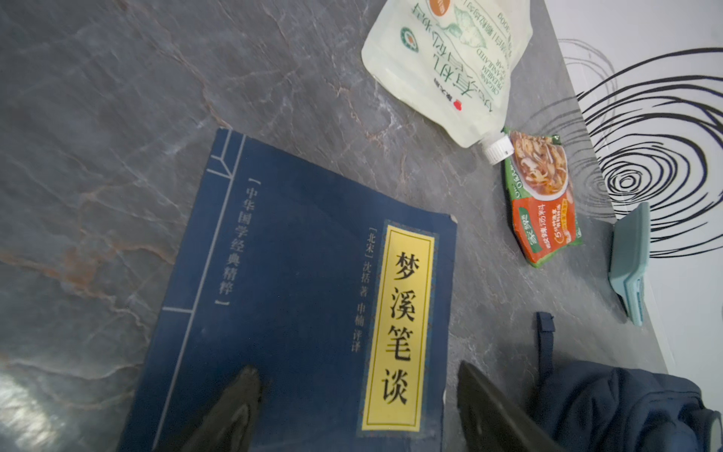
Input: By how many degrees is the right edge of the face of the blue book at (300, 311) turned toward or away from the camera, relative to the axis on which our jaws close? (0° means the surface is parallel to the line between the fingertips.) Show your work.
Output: Normal (right, down, forward): (0.48, -0.15, -0.87)
Line between the fingertips: (1.00, 0.00, 0.02)
Result: 27° away from the camera
